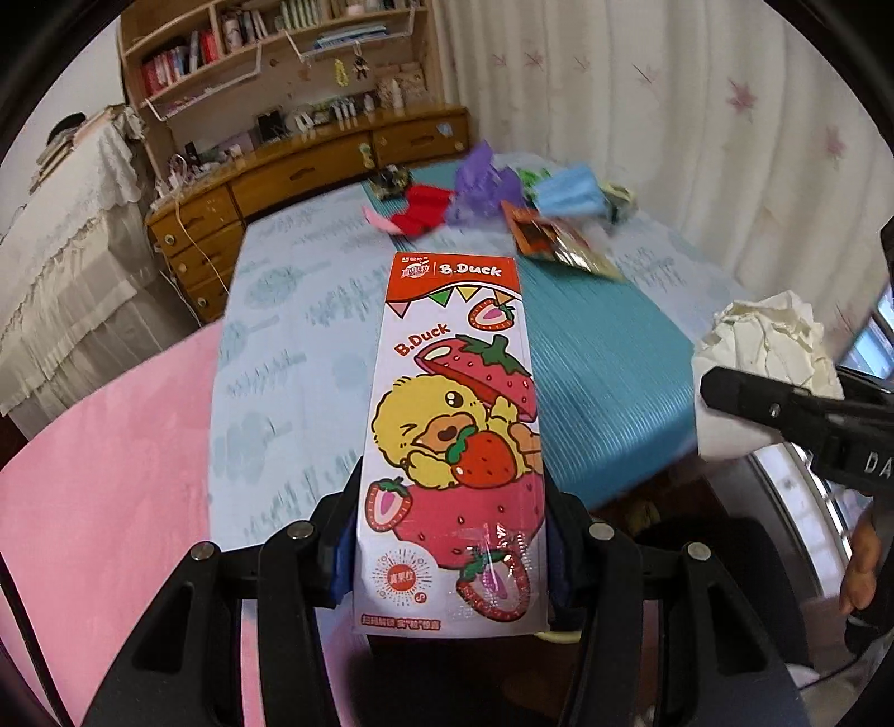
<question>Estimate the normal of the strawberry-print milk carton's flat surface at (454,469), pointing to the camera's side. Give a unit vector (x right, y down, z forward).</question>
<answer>(0.05, -0.54, -0.84)</answer>
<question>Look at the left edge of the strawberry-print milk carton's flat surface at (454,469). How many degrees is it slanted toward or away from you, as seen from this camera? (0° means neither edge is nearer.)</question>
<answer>4 deg toward</answer>
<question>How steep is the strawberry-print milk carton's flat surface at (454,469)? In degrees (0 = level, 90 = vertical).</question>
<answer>11 deg</answer>
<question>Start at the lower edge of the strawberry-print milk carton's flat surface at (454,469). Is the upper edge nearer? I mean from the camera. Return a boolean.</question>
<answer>false</answer>
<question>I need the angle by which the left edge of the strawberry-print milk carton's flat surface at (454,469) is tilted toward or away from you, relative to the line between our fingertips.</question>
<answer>2 deg toward</answer>
